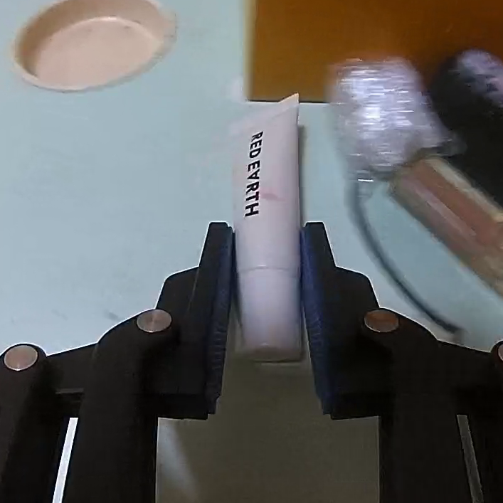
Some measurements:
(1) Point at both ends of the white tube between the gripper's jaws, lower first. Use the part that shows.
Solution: (271,361) and (260,95)
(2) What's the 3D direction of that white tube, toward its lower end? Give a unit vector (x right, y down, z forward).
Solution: [0.02, 0.88, -0.48]
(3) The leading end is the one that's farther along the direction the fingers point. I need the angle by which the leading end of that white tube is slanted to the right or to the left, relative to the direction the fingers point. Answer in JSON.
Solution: {"direction": "left", "degrees": 2}
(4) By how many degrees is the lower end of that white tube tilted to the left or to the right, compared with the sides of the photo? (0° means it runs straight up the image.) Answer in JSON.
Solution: {"direction": "right", "degrees": 3}
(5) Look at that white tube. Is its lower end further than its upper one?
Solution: no
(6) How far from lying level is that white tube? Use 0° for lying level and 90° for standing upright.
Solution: 3°
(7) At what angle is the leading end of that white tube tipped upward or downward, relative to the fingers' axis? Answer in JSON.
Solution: {"direction": "up", "degrees": 29}
